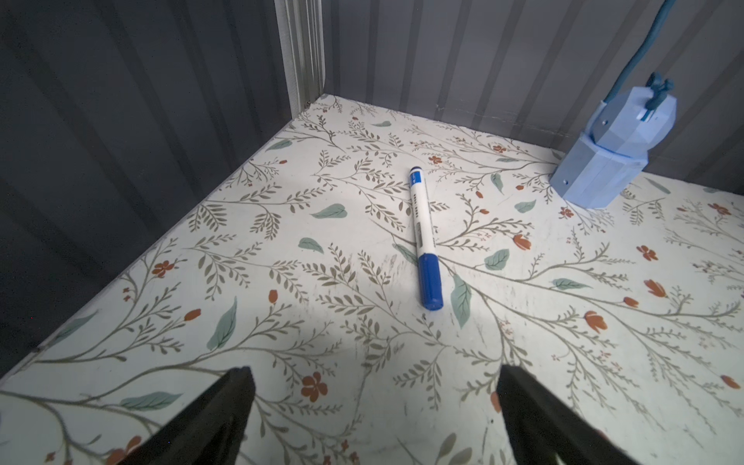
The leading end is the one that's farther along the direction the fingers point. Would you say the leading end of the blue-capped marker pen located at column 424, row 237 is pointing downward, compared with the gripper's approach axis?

Nope.

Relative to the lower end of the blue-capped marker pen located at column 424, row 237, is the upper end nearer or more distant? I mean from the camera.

More distant.

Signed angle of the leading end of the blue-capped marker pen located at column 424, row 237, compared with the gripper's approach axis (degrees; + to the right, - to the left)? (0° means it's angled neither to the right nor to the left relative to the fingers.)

1

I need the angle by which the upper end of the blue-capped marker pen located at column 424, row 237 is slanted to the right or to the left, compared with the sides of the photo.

Left by 8°.

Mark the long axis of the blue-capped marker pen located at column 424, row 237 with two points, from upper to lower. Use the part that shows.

column 414, row 166 and column 434, row 310

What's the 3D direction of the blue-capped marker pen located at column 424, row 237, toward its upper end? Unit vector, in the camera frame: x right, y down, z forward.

x=0.01, y=-0.77, z=0.64

